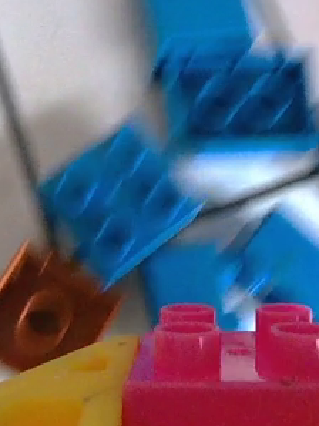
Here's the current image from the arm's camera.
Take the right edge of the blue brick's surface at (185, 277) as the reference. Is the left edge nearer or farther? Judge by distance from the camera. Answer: nearer
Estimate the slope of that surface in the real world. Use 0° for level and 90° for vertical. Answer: 1°
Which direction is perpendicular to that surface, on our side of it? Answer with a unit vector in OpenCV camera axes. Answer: [0.11, -0.12, -0.99]
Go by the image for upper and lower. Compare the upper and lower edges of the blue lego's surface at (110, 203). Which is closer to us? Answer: lower
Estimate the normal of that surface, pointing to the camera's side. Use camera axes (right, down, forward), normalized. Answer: [-0.01, -0.14, -0.99]
